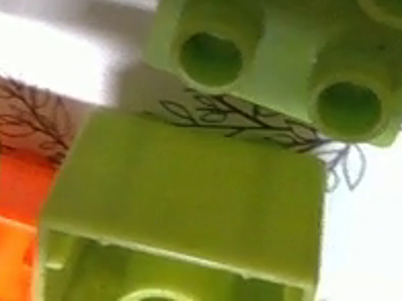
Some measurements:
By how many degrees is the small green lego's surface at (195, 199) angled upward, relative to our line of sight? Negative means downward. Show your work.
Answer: Normal (right, down, forward): [0.12, -0.75, -0.65]
Result: 46
